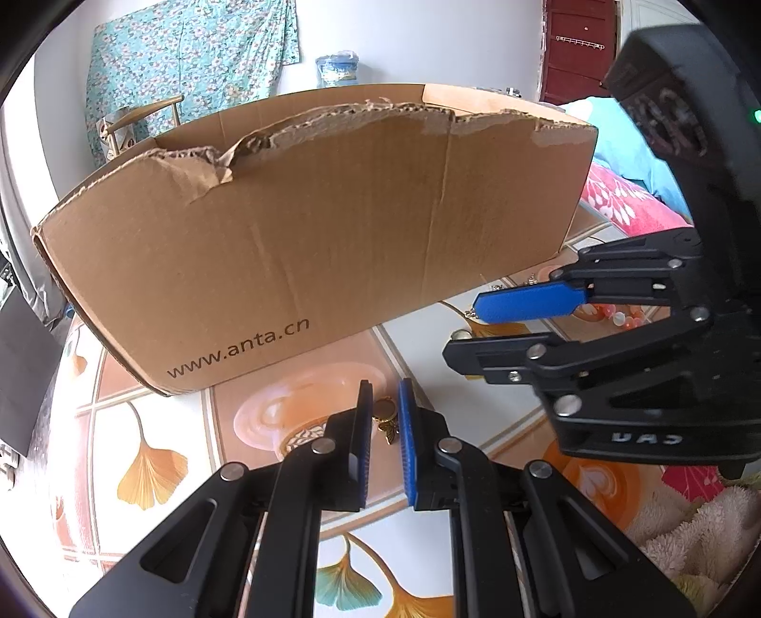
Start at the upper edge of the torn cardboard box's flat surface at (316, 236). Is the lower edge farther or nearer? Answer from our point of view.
Farther.
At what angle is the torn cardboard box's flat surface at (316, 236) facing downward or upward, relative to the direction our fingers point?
Downward by 35°.
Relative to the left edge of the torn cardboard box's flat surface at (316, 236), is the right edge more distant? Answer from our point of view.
Yes.
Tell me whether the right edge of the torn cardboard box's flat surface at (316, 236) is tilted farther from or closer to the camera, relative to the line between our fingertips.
Farther from the camera.
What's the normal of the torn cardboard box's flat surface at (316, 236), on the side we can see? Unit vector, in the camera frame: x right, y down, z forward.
[0.44, 0.67, -0.60]
